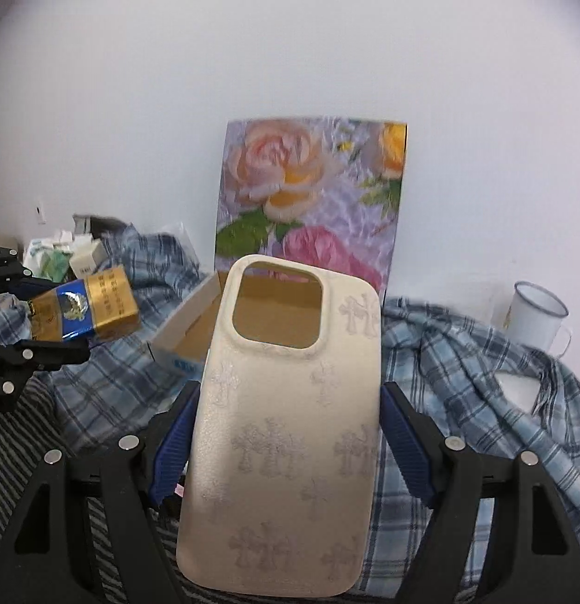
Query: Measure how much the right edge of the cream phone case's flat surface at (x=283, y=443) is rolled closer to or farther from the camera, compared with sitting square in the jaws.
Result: 9 degrees farther from the camera
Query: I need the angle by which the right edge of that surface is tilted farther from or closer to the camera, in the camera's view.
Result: 9 degrees farther from the camera
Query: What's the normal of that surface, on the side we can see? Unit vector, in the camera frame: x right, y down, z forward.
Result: [0.17, -0.51, -0.84]
